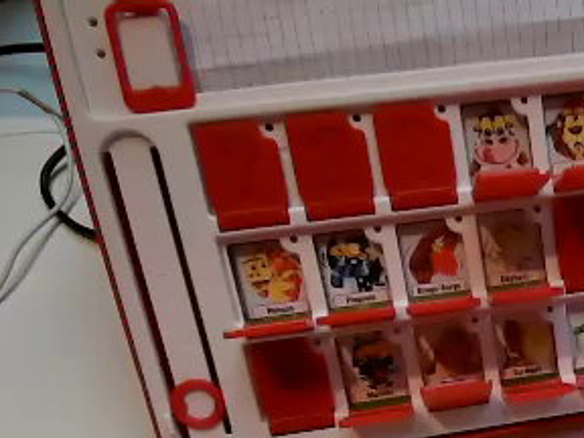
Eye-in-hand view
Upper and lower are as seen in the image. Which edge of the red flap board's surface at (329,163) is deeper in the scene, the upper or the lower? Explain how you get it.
Normal (right, down, forward): x=-0.17, y=-0.08, z=-0.98
Result: the upper edge
